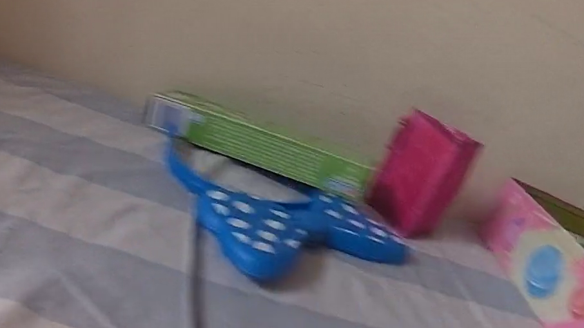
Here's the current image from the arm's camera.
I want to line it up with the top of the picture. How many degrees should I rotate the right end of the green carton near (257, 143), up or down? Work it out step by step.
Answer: Ends: right (368, 185); left (146, 103)
Result: turn it 20 degrees up
